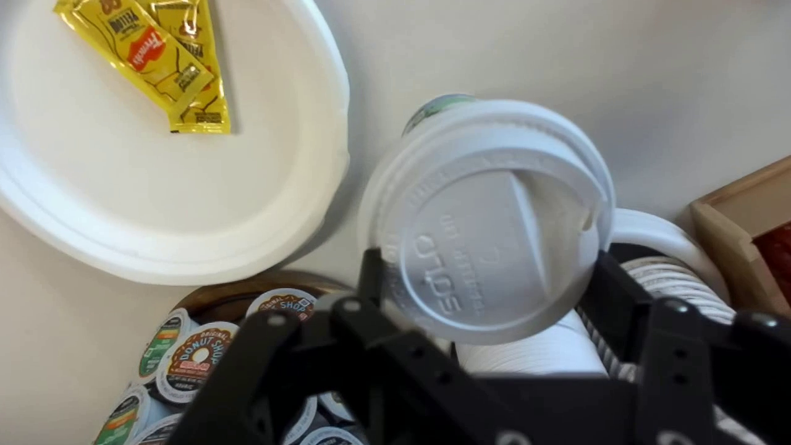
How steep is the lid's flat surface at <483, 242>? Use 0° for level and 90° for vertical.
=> 5 degrees.
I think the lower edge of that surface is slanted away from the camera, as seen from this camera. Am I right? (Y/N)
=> Y
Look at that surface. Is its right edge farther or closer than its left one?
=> Farther.
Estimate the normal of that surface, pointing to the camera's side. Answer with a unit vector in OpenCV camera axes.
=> (0.08, 0.43, -0.90)
